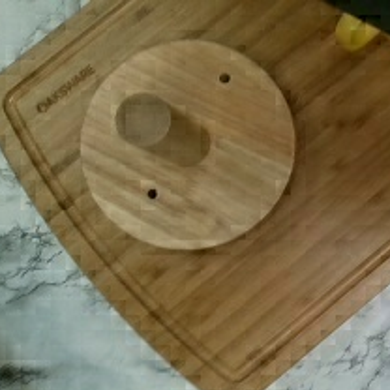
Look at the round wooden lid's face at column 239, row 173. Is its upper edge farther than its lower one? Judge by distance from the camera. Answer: yes
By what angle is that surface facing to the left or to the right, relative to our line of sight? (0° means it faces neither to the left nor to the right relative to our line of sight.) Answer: 16° left
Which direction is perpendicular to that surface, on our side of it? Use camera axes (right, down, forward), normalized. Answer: x=-0.33, y=-0.10, z=-0.94
